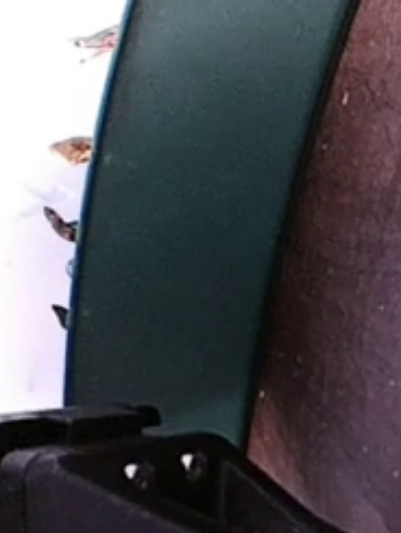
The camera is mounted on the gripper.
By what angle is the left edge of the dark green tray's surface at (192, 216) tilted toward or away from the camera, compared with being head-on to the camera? 10° toward.
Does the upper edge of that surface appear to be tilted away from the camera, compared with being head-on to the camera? Nope.
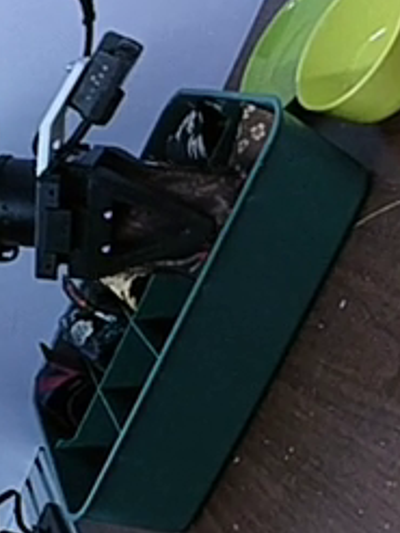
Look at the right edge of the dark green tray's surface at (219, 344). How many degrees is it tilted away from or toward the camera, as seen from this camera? 26° away.
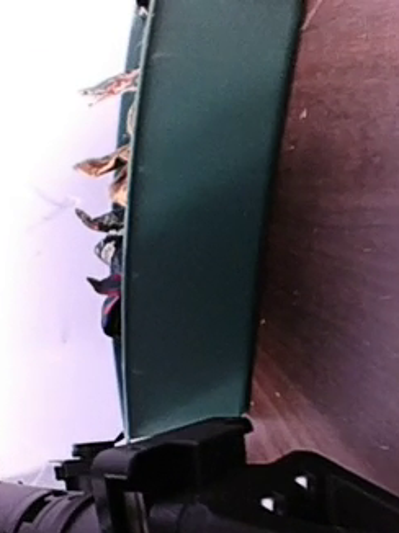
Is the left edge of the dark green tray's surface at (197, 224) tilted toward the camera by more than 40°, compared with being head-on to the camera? Nope.
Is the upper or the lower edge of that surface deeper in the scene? Lower.
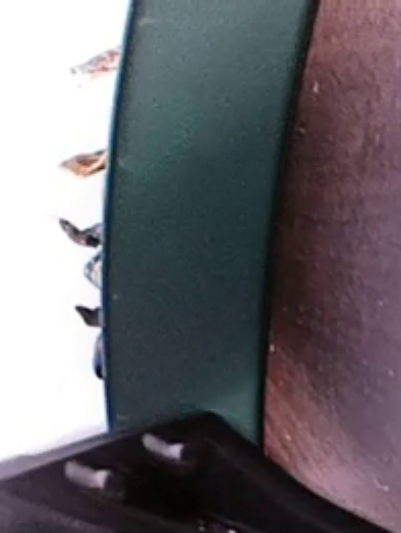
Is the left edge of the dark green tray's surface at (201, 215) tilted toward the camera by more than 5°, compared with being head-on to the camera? Yep.
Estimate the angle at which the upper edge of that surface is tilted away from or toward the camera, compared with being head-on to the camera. 12° toward.
